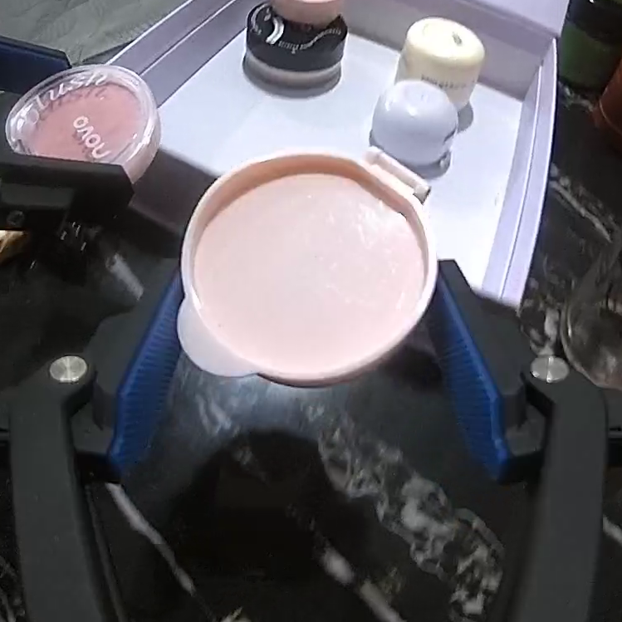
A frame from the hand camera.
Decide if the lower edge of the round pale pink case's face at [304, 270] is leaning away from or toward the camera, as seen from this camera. toward
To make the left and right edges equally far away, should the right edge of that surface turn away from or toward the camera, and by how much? turn it 3 deg away from the camera
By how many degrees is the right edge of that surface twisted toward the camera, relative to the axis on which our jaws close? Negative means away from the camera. 3
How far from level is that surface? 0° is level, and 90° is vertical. 10 deg
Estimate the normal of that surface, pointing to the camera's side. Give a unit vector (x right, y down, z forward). x=-0.04, y=-0.34, z=-0.94
